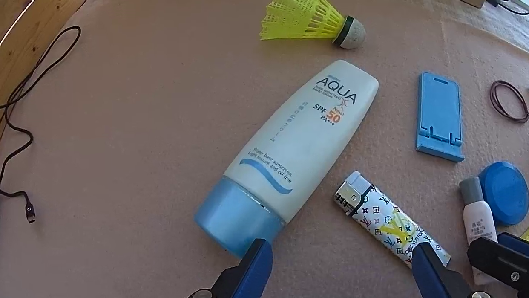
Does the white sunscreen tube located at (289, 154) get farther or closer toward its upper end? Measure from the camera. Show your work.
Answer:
Ends: upper (363, 67); lower (221, 247)
Axis, lower to upper (right, down, forward): [0.61, -0.72, 0.31]
Result: Farther.
